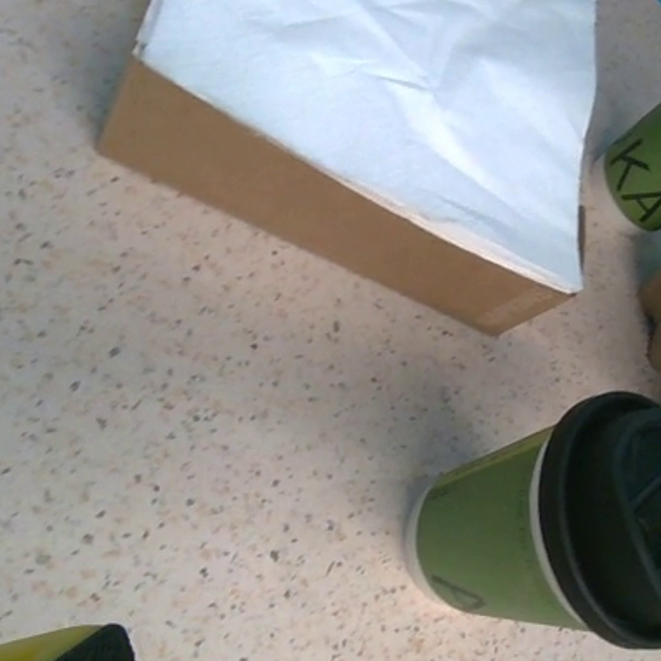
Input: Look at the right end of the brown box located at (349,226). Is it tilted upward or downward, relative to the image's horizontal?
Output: down
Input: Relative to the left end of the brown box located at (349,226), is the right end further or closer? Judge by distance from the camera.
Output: further
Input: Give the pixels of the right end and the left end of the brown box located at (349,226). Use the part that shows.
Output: (552,328) and (111,108)
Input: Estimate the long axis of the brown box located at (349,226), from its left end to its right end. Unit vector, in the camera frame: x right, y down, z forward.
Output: [0.87, 0.35, 0.34]
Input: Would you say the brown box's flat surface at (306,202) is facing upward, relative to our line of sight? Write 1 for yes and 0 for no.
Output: 0
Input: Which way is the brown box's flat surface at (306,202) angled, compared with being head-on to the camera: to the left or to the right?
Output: left
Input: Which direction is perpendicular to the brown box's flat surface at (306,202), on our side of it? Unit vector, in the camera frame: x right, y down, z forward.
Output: [-0.19, 0.89, -0.41]
